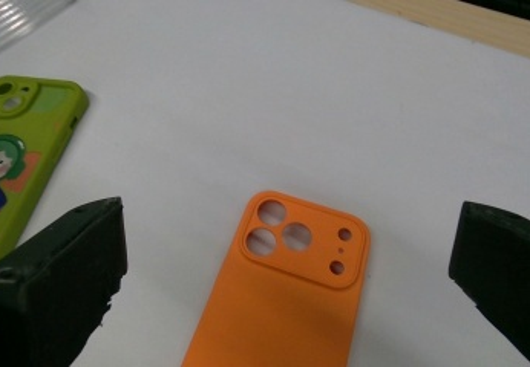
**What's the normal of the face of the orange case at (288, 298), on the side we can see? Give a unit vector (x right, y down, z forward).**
x=-0.01, y=-0.46, z=-0.89

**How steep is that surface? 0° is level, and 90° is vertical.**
3°.

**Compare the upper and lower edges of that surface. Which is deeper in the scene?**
Upper.

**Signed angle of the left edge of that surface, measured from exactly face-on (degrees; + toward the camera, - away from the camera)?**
3

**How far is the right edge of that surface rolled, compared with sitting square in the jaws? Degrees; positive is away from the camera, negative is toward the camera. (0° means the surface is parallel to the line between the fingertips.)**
-2

